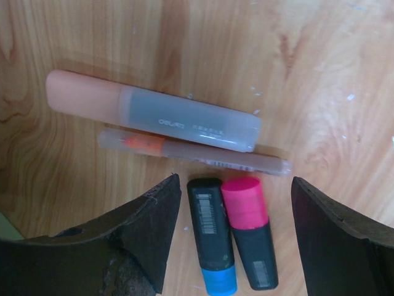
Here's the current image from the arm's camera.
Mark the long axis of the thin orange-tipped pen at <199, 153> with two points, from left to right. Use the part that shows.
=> <98, 137> and <291, 168>
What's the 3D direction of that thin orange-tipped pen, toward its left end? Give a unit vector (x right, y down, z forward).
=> (-0.98, -0.16, 0.13)
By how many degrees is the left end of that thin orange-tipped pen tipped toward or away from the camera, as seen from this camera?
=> away from the camera by 8 deg
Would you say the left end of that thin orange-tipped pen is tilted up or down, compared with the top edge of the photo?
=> up
